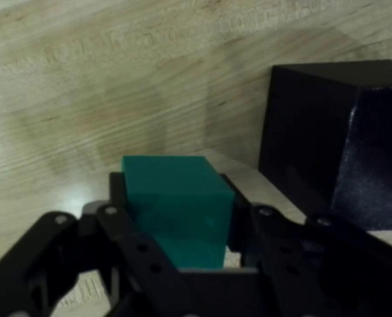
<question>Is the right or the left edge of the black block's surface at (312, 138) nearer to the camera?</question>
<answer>the right edge</answer>
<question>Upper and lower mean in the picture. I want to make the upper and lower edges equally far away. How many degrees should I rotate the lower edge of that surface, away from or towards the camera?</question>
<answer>turn it towards the camera by 3 deg</answer>
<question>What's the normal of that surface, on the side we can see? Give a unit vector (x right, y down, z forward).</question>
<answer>(-0.97, 0.04, -0.24)</answer>
